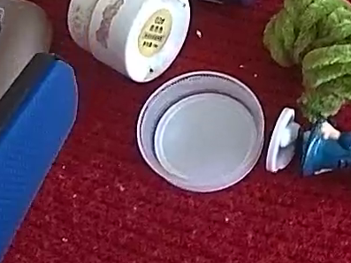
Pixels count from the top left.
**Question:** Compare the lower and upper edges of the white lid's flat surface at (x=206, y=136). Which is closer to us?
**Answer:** the lower edge

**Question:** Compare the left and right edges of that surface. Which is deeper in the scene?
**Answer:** the left edge

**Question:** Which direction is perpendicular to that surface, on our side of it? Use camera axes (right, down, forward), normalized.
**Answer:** x=-0.22, y=-0.39, z=-0.89

